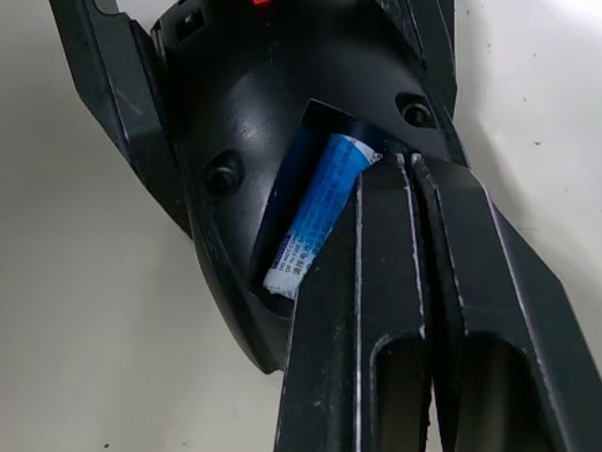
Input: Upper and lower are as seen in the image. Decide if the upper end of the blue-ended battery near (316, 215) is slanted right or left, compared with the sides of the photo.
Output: Right.
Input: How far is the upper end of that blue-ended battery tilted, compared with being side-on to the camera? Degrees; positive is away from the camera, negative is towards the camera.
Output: 7
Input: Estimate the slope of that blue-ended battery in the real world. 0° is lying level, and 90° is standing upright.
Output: 13°.
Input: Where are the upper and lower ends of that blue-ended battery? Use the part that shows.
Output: (353, 138) and (278, 295)
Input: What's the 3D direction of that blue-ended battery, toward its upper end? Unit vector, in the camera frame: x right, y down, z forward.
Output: (0.43, -0.90, 0.08)
